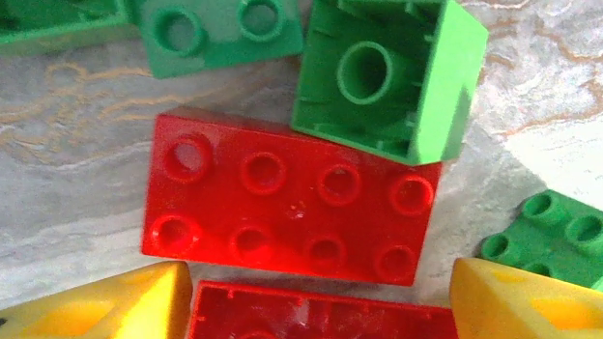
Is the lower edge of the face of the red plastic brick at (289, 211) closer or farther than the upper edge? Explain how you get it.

Normal (right, down, forward): x=0.06, y=0.27, z=-0.96
Result: Farther

